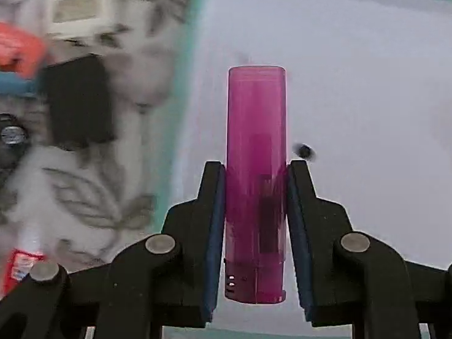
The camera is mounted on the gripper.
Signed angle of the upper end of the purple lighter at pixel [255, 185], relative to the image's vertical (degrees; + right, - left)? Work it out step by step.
Ends: upper [256, 66]; lower [253, 303]
Result: 1
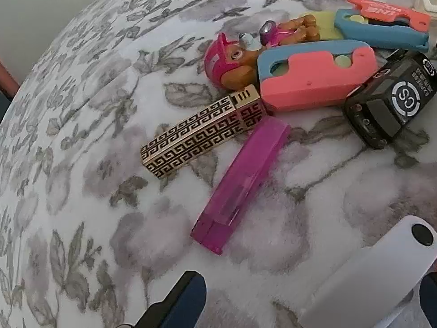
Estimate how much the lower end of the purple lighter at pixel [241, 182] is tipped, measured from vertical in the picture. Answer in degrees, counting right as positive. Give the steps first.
Ends: lower [204, 247]; upper [280, 119]
Result: -31
